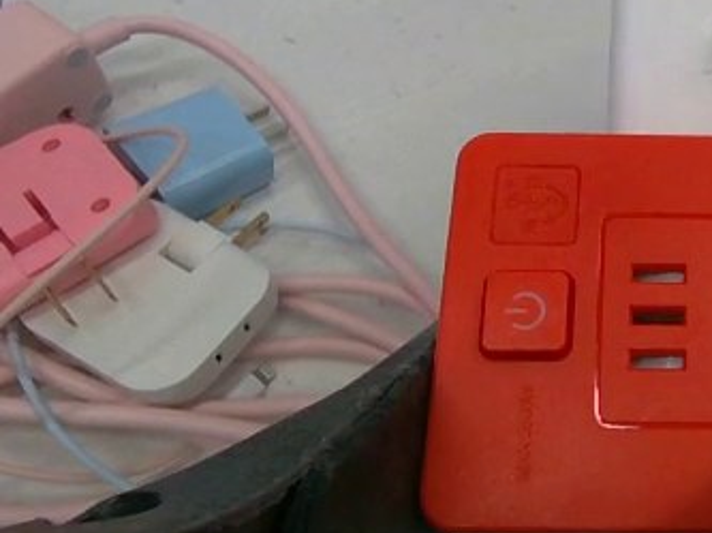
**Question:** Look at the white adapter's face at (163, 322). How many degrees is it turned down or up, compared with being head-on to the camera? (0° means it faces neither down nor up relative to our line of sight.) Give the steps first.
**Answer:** Normal (right, down, forward): [-0.07, -0.45, -0.89]
Result: Up by 24°

